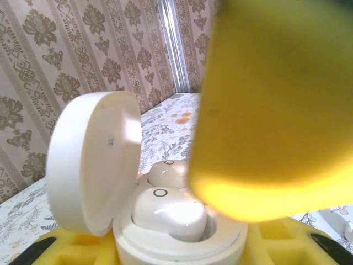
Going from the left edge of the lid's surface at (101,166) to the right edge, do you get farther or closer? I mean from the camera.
farther
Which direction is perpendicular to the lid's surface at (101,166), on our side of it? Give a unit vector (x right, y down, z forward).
[1.00, 0.00, -0.05]
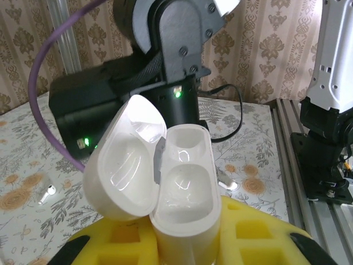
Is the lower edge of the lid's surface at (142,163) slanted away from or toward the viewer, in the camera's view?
toward the viewer
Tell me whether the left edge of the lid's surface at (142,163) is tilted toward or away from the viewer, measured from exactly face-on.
toward the viewer
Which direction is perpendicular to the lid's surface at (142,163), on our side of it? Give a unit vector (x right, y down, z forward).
[0.63, -0.65, -0.43]
